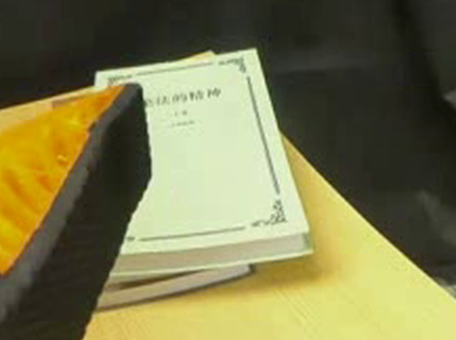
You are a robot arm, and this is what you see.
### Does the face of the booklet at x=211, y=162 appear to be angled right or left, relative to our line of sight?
left

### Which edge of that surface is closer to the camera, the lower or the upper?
lower

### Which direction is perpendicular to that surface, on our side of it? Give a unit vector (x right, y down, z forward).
(-0.25, -0.58, -0.78)

